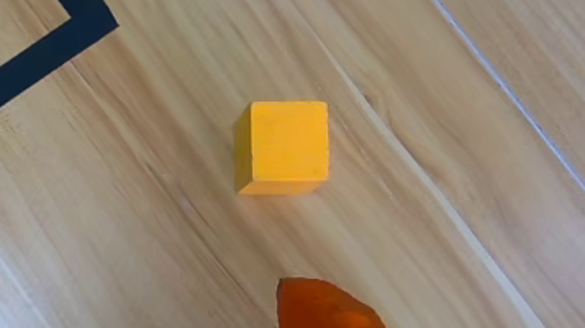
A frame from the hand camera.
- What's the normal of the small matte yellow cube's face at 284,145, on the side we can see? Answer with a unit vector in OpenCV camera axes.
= [0.29, -0.24, -0.93]
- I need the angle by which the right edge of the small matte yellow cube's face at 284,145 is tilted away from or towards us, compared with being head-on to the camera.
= 17° away.
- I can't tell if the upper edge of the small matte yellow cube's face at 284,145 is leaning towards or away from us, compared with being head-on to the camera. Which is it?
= Away.
